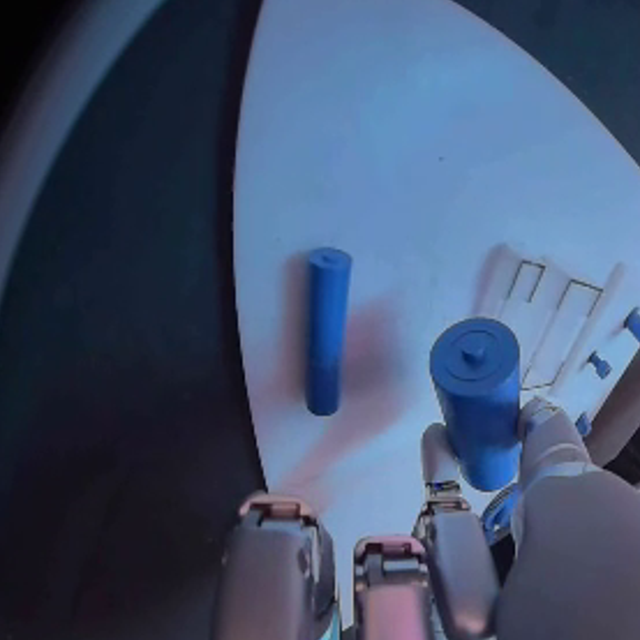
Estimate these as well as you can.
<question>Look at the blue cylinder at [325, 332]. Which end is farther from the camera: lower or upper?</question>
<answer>lower</answer>
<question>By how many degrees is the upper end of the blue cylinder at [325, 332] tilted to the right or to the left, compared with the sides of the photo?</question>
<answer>right by 4 degrees</answer>
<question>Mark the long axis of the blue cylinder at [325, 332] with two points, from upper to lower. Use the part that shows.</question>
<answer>[333, 249] and [321, 414]</answer>
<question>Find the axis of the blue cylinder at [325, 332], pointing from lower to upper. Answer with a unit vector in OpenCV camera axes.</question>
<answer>x=0.05, y=-0.87, z=-0.48</answer>
